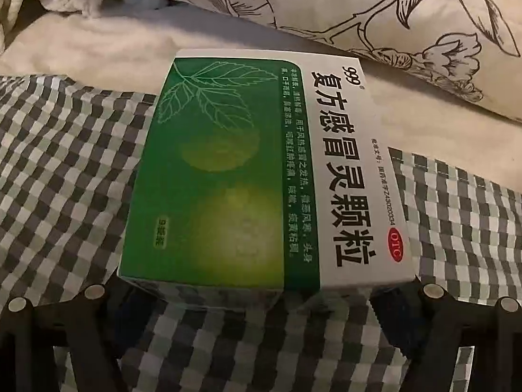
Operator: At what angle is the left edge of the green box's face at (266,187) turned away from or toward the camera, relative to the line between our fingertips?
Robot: 2 deg toward the camera
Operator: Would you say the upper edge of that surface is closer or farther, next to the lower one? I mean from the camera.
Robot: farther
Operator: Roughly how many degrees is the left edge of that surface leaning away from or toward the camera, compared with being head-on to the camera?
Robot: 4 deg toward the camera
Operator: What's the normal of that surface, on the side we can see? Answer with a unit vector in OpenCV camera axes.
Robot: x=0.04, y=-0.43, z=-0.90
